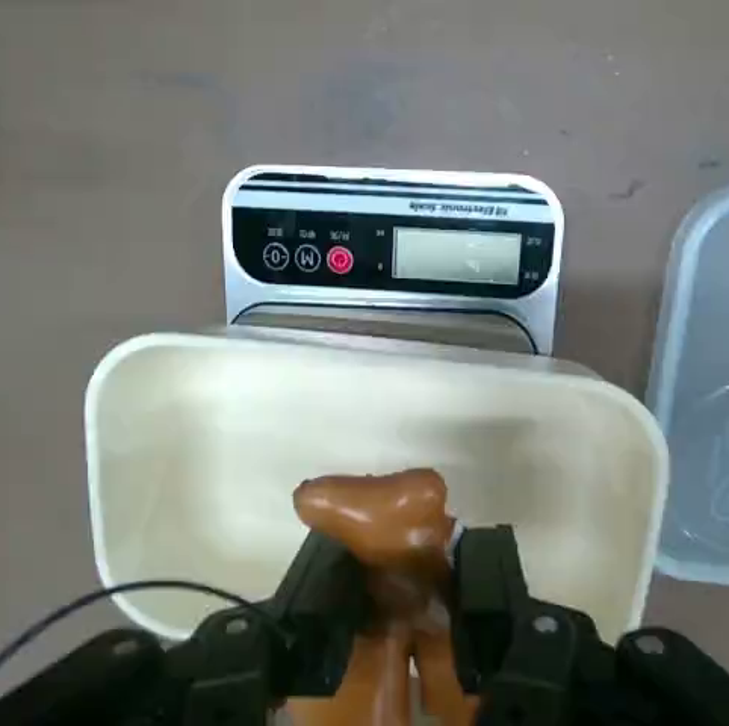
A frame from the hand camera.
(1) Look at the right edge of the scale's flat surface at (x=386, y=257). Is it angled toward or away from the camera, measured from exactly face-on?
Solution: Toward
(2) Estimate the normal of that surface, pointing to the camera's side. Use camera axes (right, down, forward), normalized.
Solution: (-0.21, 0.20, -0.96)
